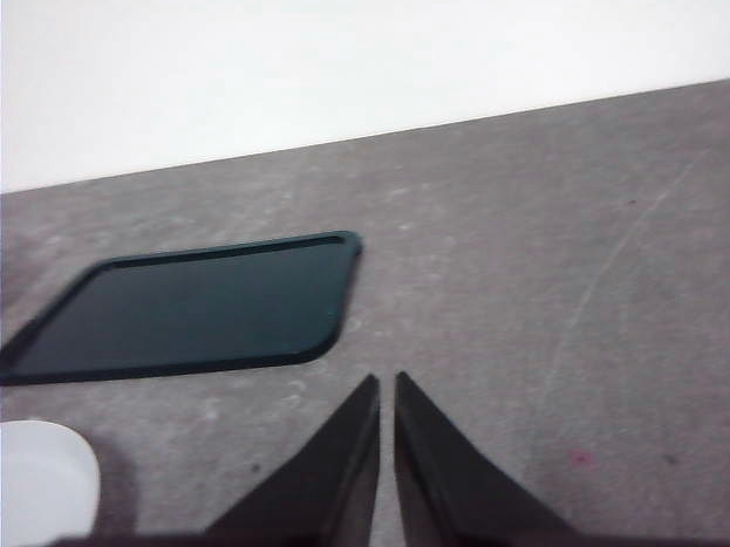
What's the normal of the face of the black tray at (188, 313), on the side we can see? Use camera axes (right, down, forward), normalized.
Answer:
(-0.21, -0.84, -0.51)
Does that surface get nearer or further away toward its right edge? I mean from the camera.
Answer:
Nearer
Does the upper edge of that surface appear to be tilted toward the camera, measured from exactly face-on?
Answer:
No
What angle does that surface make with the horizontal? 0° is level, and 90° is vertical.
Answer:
1 deg
